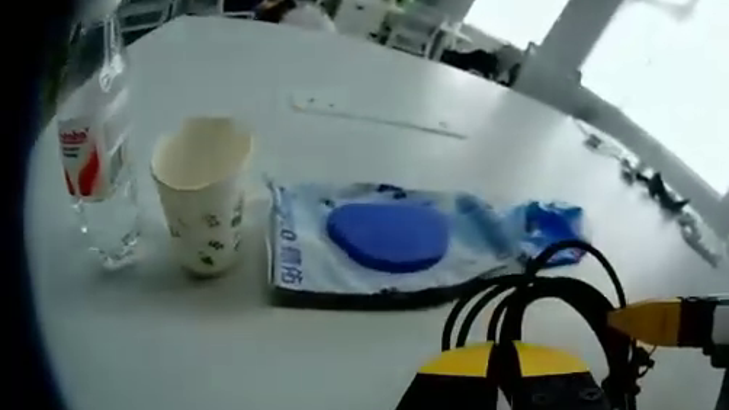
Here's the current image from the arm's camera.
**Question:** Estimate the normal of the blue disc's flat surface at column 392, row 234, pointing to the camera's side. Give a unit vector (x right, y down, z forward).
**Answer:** (0.22, -0.77, -0.60)

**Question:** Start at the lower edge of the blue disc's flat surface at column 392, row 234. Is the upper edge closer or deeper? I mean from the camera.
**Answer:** Deeper

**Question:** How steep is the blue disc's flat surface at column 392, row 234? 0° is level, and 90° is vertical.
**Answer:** 2°

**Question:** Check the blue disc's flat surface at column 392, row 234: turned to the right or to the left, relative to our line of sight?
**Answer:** To the right

